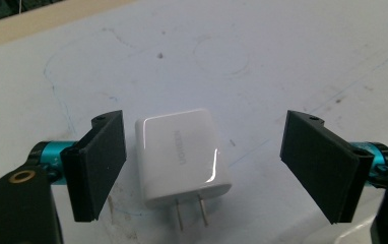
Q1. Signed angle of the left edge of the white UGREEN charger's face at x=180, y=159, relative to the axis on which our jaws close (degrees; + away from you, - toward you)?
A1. 0

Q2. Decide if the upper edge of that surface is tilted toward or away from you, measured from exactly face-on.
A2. Away from me.

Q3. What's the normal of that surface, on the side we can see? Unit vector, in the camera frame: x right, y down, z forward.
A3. x=0.03, y=-0.51, z=-0.86

